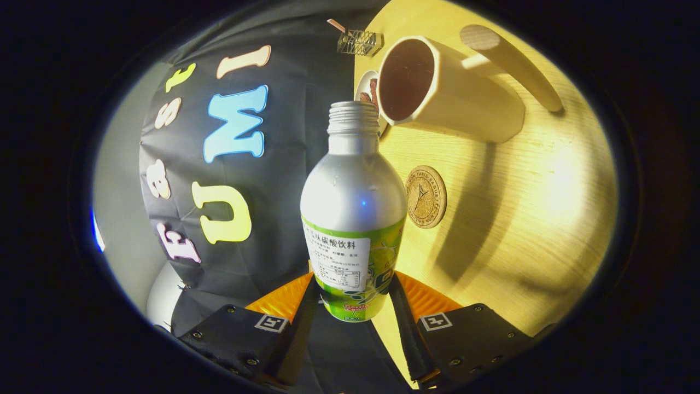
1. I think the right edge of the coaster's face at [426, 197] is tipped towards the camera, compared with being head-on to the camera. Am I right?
yes
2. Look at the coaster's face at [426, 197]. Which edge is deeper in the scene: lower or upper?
the lower edge
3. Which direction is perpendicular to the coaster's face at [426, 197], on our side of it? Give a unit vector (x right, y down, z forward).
[-0.97, 0.11, -0.22]
